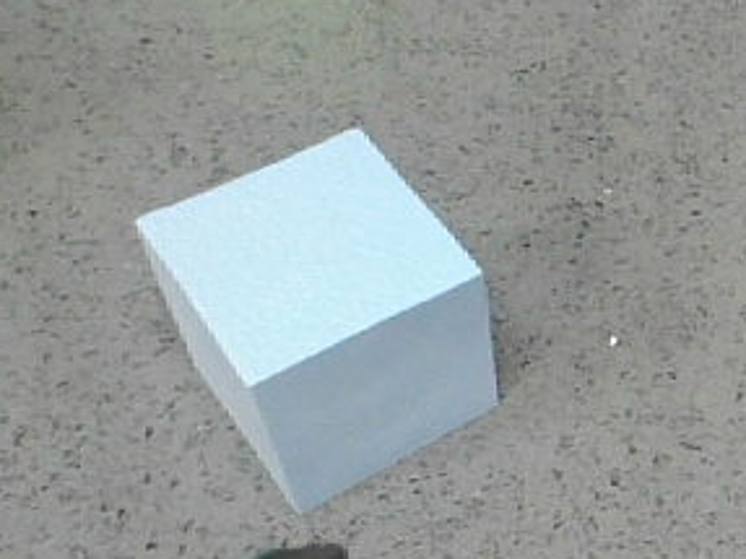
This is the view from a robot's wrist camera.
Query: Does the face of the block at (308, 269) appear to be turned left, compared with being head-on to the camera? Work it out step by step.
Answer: Normal (right, down, forward): (-0.13, -0.63, -0.77)
Result: Yes
